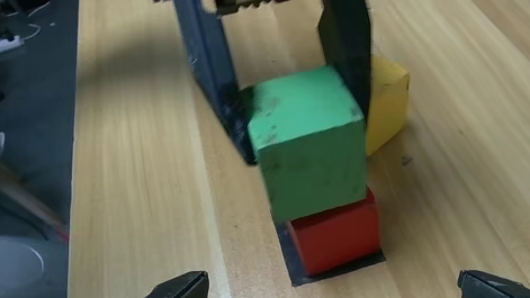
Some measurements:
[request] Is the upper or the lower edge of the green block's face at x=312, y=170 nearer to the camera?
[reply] The upper edge
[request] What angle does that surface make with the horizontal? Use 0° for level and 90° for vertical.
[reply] 83 degrees
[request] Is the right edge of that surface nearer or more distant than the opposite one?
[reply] More distant
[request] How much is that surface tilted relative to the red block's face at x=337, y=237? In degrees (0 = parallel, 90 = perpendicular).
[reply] 2 degrees
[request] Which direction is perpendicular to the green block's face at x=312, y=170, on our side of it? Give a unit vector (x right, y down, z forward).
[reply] (0.19, 0.53, -0.83)
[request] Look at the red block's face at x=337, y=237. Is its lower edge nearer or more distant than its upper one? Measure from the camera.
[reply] More distant
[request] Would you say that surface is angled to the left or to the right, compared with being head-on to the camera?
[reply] To the right
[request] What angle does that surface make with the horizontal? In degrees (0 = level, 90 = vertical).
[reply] 84 degrees
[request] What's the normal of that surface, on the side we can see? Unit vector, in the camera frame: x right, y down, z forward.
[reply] (0.22, 0.53, -0.82)
